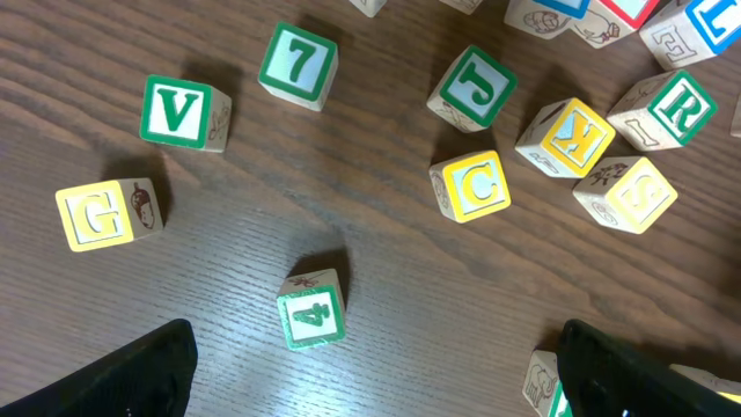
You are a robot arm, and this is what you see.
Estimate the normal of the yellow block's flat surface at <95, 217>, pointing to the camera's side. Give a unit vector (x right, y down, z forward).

[0.06, 0.09, -0.99]

